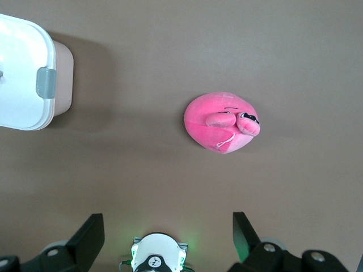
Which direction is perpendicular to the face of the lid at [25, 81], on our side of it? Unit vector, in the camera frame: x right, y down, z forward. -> (0.00, 0.26, -0.97)
